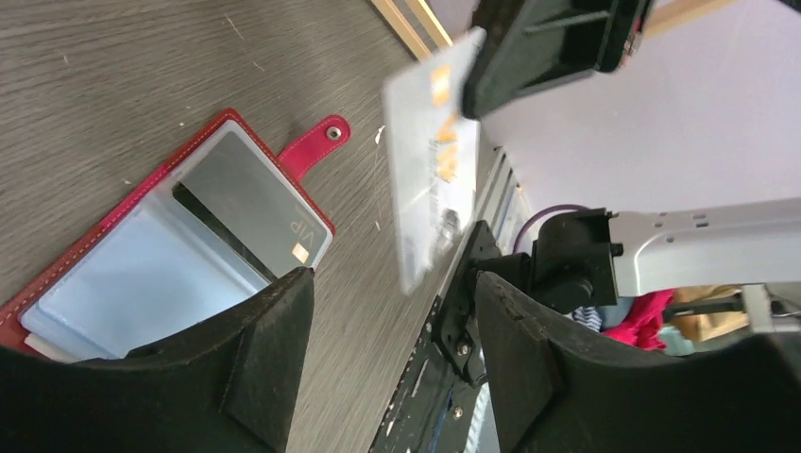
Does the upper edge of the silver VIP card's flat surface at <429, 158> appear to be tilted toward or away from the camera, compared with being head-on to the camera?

toward

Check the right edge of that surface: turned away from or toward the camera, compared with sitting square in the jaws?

away

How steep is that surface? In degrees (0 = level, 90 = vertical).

34 degrees

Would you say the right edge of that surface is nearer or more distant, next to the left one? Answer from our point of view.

more distant

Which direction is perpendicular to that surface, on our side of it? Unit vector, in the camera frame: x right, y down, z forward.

[0.79, 0.35, -0.50]

